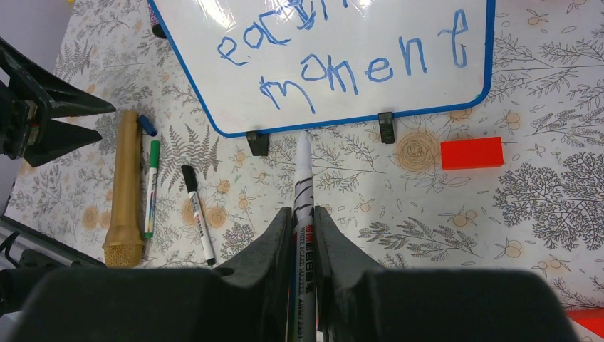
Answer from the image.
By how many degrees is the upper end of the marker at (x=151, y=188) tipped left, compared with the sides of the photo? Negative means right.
-5

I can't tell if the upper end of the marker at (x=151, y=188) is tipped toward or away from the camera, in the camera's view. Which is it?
away

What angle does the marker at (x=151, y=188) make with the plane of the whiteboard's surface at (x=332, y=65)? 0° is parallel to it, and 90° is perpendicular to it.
49 degrees

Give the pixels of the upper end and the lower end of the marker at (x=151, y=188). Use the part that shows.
(x=155, y=140) and (x=147, y=238)

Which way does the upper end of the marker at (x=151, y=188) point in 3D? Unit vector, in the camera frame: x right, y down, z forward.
x=-0.02, y=-0.98, z=0.22

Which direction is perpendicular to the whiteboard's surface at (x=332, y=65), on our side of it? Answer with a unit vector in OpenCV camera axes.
x=-0.29, y=0.61, z=-0.74

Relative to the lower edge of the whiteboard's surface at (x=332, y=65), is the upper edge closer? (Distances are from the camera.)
yes

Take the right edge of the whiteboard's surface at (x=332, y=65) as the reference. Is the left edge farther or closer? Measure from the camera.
farther

